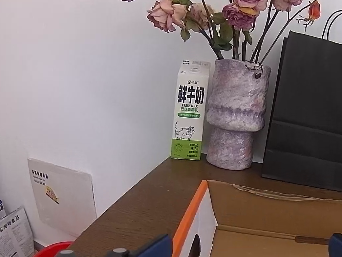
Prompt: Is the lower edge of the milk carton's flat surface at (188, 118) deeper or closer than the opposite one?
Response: deeper

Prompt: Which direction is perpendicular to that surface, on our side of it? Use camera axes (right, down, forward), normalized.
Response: [-0.14, 0.18, -0.97]

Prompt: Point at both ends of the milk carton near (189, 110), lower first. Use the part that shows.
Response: (187, 159) and (194, 60)

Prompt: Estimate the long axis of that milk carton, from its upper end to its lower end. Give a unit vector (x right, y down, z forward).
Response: [-0.03, 0.98, 0.19]

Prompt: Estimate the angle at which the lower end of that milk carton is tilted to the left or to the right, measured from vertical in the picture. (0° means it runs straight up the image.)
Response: left by 4°

